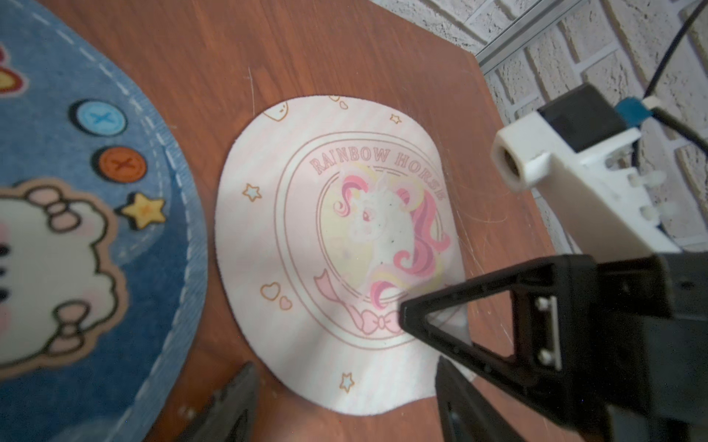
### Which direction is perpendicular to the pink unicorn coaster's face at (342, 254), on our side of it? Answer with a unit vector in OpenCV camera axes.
x=0.59, y=-0.28, z=-0.76

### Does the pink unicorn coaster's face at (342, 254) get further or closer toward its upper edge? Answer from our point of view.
Further

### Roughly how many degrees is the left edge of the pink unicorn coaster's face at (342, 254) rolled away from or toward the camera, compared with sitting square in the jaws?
Toward by 35 degrees

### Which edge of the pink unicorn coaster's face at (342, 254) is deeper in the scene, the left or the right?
Right

